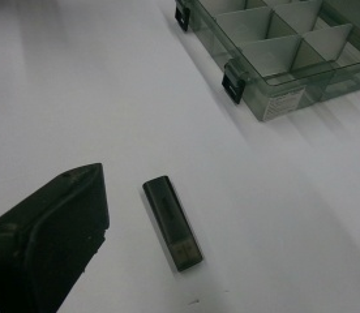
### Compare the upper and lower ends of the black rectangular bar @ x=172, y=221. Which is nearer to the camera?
the lower end

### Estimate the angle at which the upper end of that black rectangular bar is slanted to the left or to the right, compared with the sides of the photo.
22° to the left

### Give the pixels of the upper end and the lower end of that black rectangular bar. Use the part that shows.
x=155, y=178 and x=190, y=266

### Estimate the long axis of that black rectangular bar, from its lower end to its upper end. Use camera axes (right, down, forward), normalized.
x=-0.36, y=-0.78, z=0.51

